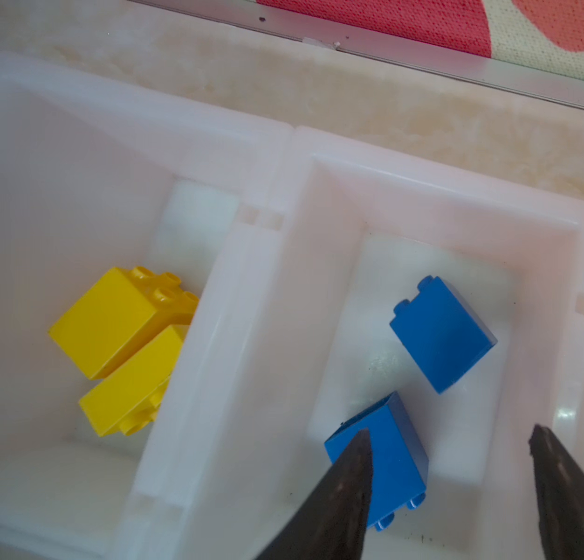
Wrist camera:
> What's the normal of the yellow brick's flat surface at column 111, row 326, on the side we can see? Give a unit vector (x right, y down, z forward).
[-0.42, -0.16, -0.90]
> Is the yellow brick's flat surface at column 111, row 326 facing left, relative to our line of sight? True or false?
true
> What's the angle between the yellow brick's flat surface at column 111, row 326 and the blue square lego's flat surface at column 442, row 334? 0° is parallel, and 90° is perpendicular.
3 degrees
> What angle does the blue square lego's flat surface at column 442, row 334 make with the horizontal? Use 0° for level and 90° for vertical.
3 degrees
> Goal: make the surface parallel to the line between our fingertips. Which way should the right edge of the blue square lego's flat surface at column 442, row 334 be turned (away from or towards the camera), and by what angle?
turn it away from the camera by 2 degrees
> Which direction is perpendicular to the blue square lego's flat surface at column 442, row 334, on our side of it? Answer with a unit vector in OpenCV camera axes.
[-0.46, -0.17, -0.87]
